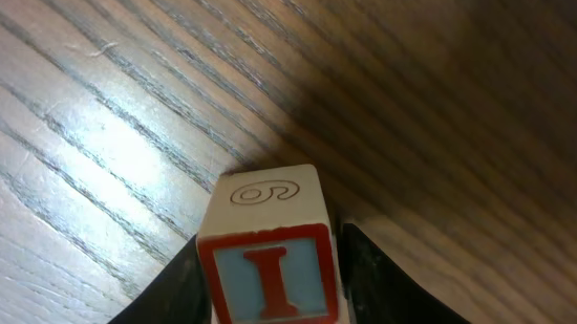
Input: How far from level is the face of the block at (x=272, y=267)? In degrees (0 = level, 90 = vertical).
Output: 4 degrees
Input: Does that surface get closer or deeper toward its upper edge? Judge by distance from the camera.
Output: closer
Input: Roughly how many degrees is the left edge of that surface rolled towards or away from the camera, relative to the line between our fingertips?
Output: 0 degrees
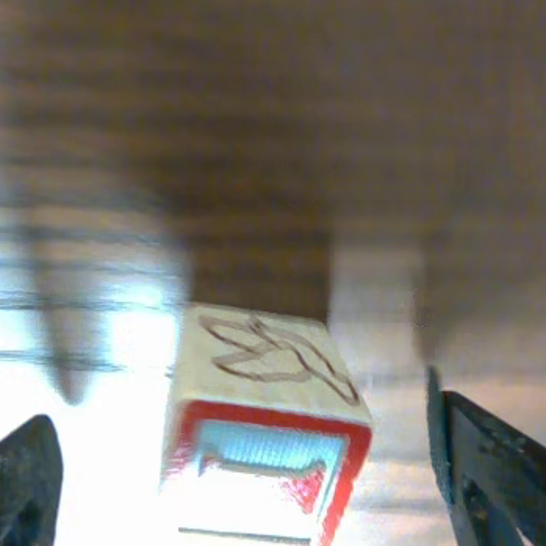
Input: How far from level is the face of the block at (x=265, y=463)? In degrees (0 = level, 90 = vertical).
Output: 2 degrees
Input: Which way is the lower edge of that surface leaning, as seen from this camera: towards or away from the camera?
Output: away from the camera
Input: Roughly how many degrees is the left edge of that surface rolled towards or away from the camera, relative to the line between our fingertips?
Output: 2 degrees towards the camera
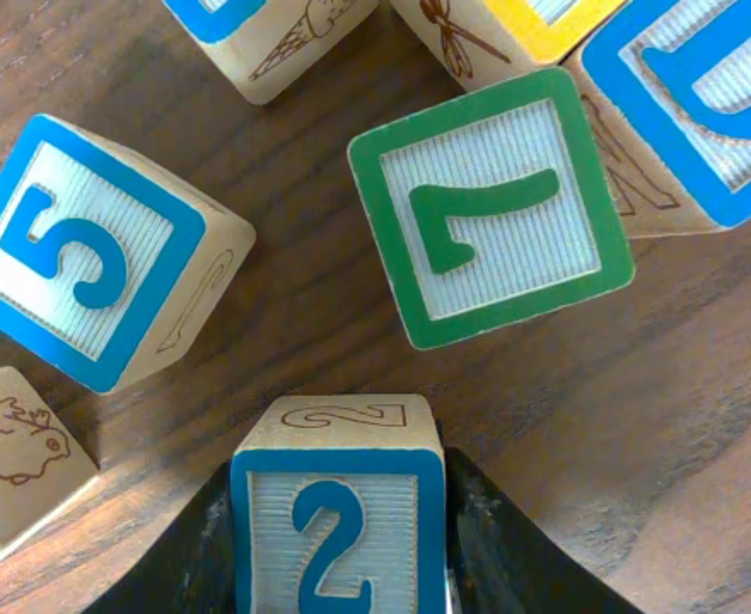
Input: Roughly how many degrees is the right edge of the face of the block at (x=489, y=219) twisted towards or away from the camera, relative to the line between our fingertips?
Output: 5 degrees towards the camera
